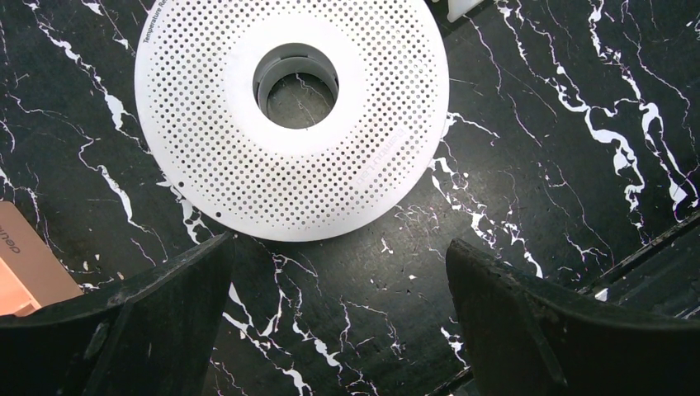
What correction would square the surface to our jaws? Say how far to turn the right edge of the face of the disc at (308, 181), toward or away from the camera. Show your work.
Normal (right, down, forward): [0.09, 0.03, -1.00]
Line between the fingertips: [1.00, 0.00, 0.02]
Result: turn it 4° toward the camera
